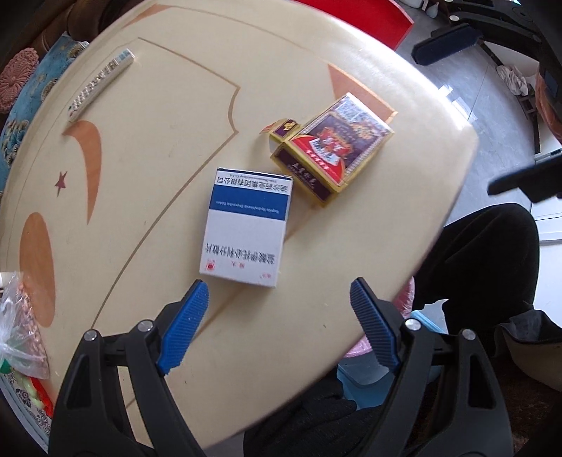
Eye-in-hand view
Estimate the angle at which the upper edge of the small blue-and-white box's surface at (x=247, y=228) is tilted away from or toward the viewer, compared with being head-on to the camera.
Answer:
away by 3 degrees
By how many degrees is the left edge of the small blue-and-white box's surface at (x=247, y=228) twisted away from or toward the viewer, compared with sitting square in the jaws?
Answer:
0 degrees
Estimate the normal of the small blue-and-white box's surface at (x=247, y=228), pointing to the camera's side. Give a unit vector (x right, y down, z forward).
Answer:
[0.02, -0.06, -1.00]
